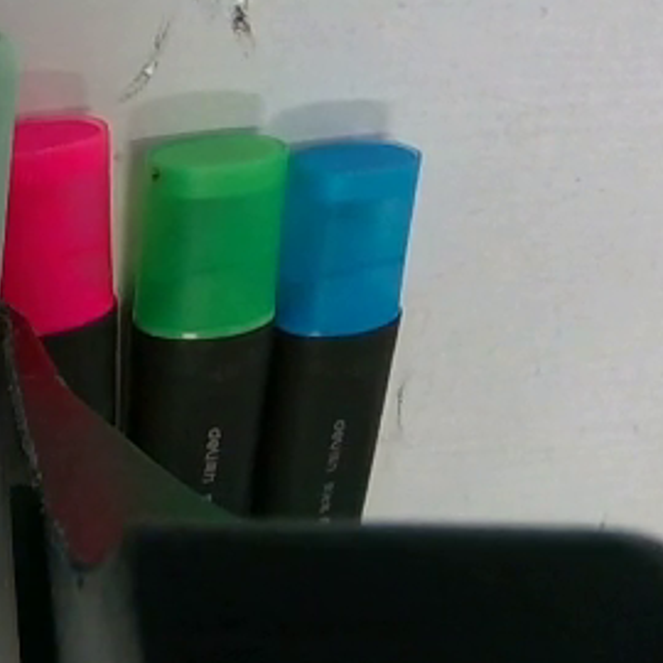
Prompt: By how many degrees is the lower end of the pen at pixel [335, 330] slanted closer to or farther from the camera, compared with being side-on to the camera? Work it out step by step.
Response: Ends: lower [304, 525]; upper [364, 139]
Axis, upper to lower (right, down, forward): (-0.15, 0.89, 0.43)
Result: Farther by 26 degrees.

